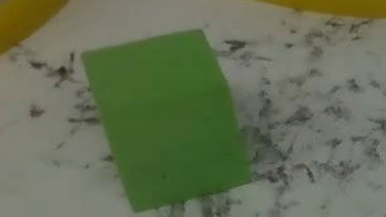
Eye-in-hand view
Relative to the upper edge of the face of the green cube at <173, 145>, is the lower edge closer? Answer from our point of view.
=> no
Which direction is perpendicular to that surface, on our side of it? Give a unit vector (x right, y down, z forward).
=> x=0.15, y=0.47, z=-0.87
